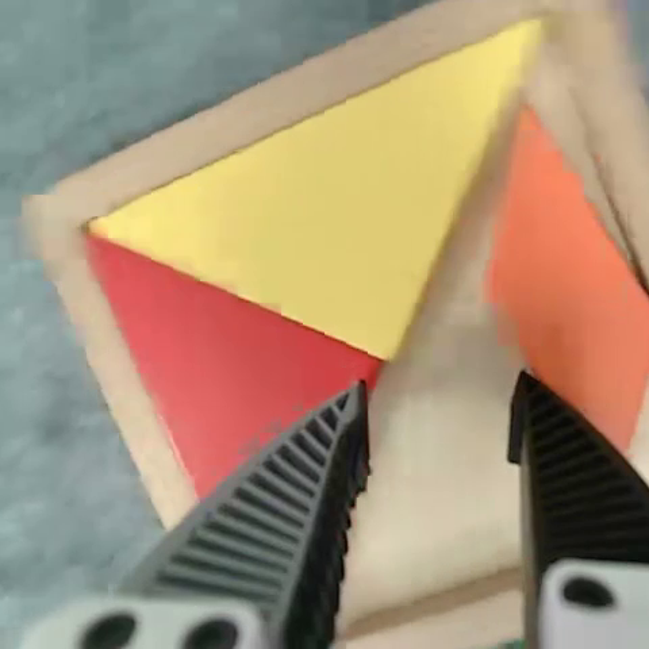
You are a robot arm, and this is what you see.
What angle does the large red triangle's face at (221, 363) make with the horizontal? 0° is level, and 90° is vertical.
3°

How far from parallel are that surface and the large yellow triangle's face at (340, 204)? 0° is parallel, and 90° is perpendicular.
2°

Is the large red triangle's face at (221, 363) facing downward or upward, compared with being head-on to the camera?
downward

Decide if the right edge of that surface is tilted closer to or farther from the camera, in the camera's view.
closer to the camera

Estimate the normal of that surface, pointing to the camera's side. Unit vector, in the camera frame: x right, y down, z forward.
(-0.28, 0.16, -0.95)

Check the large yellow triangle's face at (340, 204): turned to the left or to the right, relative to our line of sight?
to the left

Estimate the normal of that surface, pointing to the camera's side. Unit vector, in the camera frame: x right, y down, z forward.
(-0.26, 0.17, -0.95)

